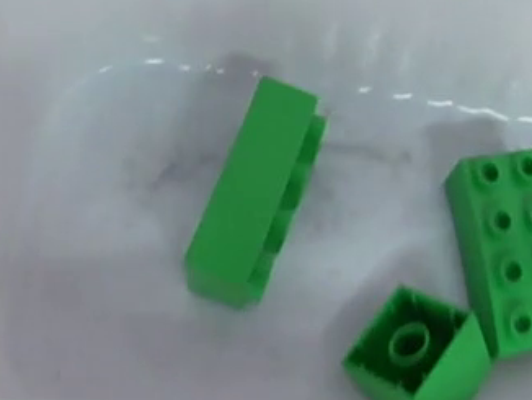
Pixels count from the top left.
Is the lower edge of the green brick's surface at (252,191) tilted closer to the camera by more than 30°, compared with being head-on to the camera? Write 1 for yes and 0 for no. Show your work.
Normal (right, down, forward): (0.08, -0.36, -0.93)
Result: 0
